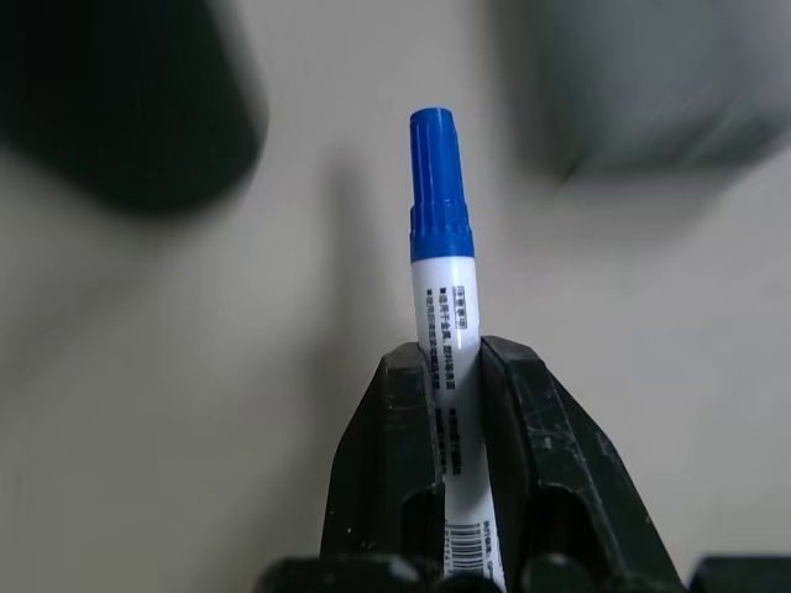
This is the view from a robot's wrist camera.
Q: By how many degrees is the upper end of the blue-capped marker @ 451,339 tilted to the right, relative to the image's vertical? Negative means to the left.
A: -6
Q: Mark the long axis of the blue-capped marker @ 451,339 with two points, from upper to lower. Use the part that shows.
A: 428,108 and 476,590
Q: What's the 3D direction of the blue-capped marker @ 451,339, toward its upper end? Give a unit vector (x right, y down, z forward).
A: (-0.09, -0.99, 0.10)
